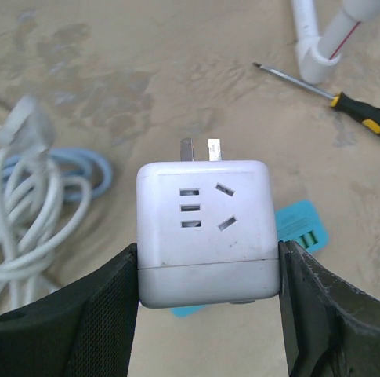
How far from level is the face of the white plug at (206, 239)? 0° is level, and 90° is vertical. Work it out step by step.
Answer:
Normal (right, down, forward): (0.03, -0.27, -0.96)
Up: (0.06, -0.24, -0.97)
Result: 2 deg.
